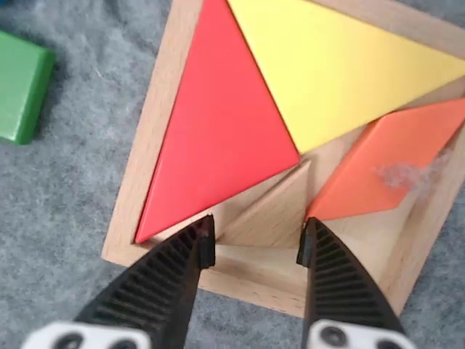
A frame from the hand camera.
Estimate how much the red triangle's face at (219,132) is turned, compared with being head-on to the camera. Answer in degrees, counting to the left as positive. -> 2
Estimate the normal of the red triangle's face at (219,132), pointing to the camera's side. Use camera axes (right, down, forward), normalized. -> x=0.00, y=0.18, z=-0.98
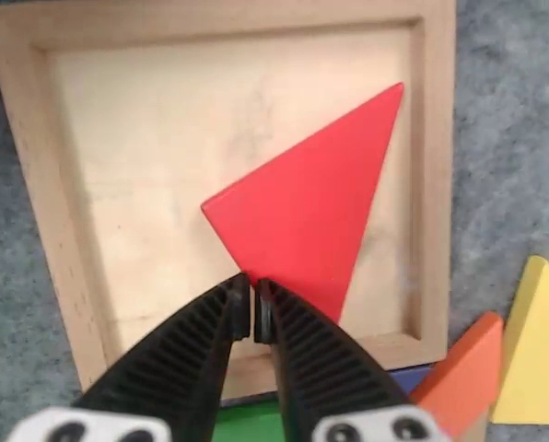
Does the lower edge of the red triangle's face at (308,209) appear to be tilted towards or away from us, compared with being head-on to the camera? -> Away
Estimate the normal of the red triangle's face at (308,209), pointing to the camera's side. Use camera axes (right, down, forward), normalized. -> x=0.20, y=0.24, z=-0.95
